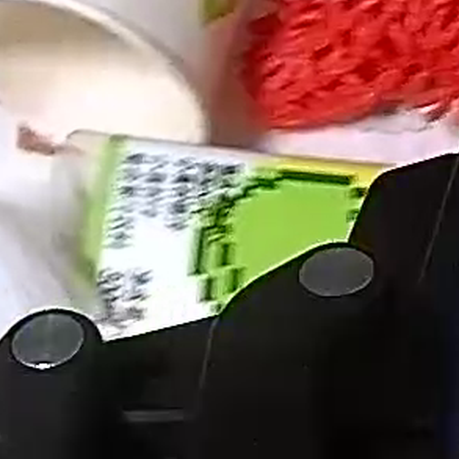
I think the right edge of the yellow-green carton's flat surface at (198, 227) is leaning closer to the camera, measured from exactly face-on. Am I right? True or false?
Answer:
true
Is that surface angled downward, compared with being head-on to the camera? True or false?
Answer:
false
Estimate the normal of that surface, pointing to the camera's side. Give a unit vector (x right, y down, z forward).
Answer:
[-0.14, -0.38, -0.92]
